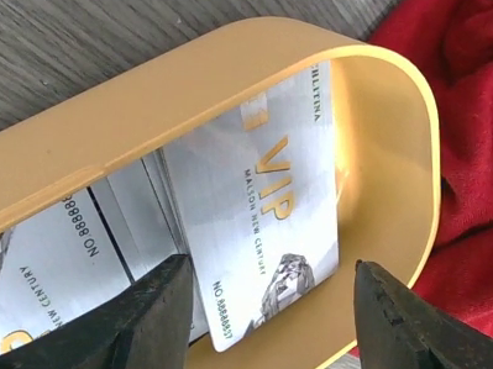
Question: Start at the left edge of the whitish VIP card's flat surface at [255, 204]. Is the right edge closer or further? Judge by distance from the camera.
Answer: further

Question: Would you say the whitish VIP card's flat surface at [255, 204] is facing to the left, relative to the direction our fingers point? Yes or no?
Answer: no

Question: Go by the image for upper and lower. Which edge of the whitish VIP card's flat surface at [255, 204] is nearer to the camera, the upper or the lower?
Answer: upper

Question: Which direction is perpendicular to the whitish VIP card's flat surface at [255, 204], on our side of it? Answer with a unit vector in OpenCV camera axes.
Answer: x=0.50, y=0.42, z=-0.76

